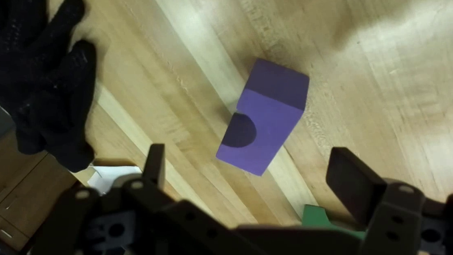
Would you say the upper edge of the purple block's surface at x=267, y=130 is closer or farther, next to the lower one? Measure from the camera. Closer
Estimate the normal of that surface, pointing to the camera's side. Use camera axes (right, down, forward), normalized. [-0.30, 0.63, -0.72]
